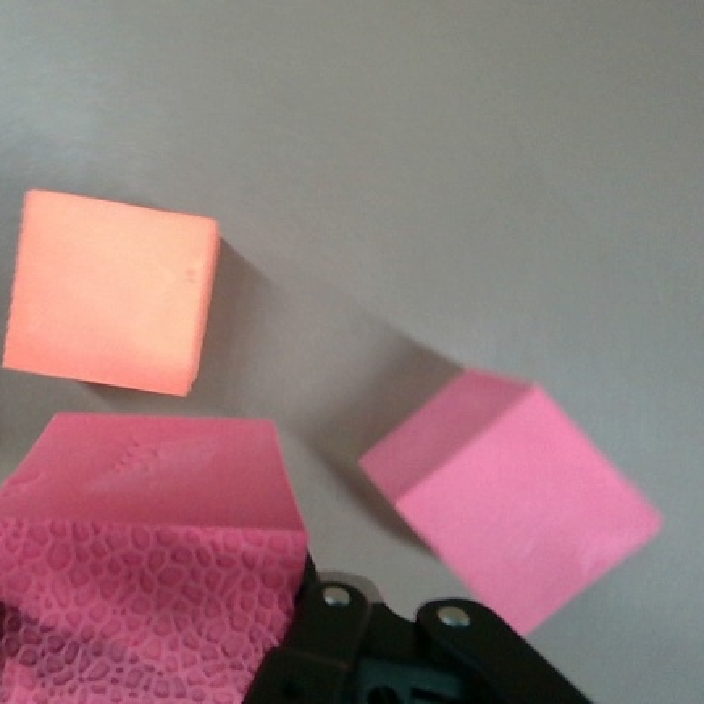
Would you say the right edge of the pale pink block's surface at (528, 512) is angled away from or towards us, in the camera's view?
away from us

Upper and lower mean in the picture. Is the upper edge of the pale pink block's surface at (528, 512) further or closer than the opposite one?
closer

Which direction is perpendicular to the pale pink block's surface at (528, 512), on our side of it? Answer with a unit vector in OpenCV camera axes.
[0.17, 0.08, -0.98]

